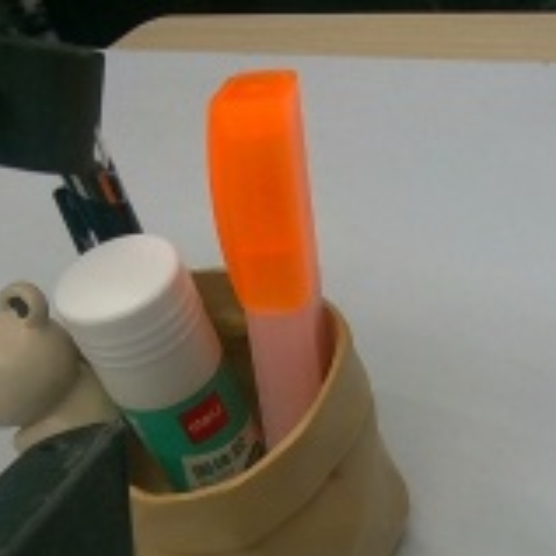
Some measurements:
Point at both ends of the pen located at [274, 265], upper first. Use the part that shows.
[239, 73] and [305, 440]
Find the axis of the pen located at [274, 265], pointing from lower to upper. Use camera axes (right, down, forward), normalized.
(-0.16, -0.91, -0.39)
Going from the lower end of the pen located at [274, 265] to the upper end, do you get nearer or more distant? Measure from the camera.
nearer
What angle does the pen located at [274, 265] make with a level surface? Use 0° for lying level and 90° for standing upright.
74 deg
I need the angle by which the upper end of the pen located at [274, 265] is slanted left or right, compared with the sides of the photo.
left by 10 deg
